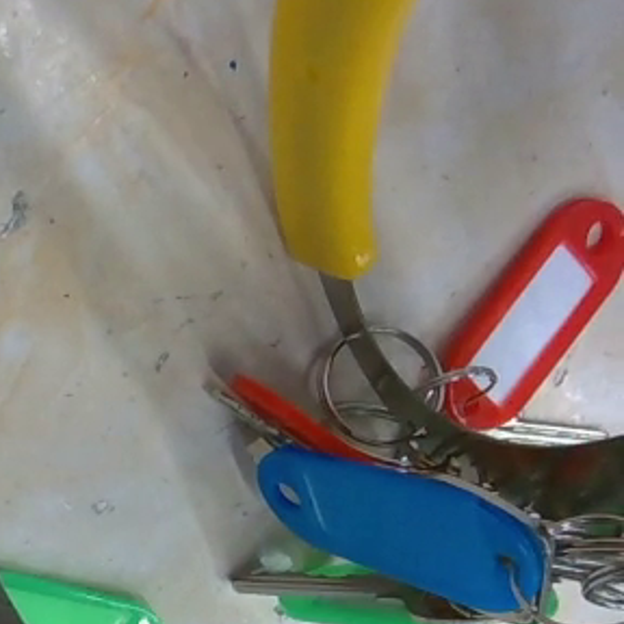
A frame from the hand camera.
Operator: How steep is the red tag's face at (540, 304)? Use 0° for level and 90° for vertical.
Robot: 3 degrees
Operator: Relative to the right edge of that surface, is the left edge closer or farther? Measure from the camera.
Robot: Closer
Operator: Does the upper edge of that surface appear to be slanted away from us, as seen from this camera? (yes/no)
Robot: No
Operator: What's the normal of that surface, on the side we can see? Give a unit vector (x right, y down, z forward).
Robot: [0.57, 0.17, -0.80]
